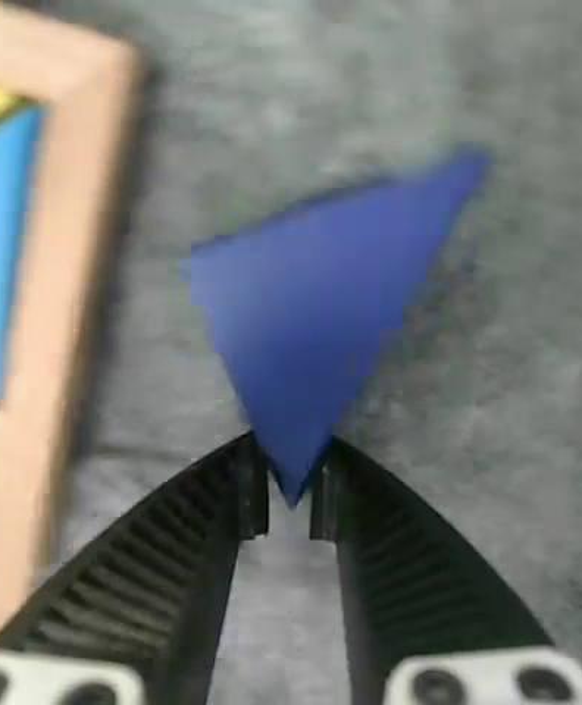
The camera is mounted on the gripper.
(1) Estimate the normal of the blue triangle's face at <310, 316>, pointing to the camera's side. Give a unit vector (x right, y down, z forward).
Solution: x=-0.05, y=0.31, z=-0.95
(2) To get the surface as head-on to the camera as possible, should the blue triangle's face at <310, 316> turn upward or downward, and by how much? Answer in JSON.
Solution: {"turn": "up", "degrees": 15}
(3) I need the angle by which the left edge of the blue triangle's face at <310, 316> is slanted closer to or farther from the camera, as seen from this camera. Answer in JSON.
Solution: {"direction": "farther", "degrees": 1}
